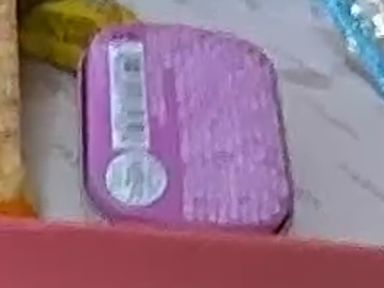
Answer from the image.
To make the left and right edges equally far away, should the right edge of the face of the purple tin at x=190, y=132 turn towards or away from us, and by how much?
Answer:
turn it 16 degrees towards us
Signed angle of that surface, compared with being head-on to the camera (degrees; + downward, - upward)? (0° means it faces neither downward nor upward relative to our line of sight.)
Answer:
-37
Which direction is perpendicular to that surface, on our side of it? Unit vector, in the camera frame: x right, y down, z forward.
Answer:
x=0.22, y=-0.58, z=-0.78
